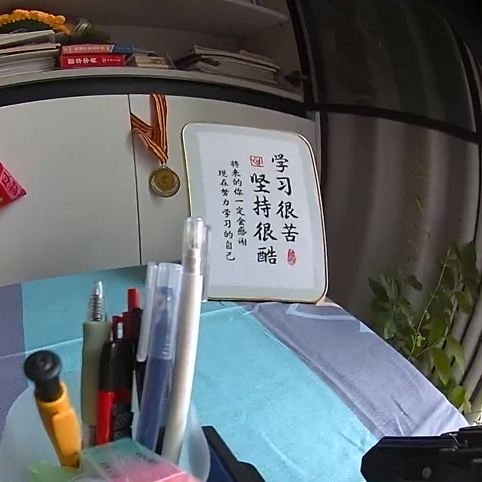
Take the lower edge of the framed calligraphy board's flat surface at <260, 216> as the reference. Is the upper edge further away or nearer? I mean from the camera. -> further away
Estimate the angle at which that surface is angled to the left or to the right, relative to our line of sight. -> 21° right
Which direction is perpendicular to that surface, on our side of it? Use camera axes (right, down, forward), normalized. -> (0.29, -0.17, -0.94)
